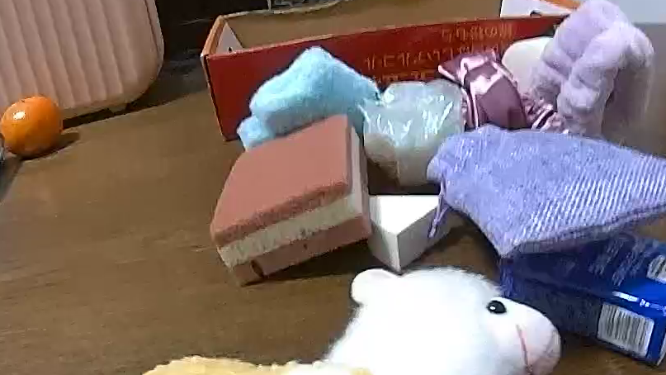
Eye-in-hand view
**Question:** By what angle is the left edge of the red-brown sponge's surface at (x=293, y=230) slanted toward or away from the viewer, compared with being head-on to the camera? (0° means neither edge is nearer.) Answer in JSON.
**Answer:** {"direction": "away", "degrees": 5}

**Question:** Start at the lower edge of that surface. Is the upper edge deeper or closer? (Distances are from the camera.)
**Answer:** Closer

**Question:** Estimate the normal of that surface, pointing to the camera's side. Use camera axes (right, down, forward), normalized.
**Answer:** x=-0.03, y=0.39, z=-0.92

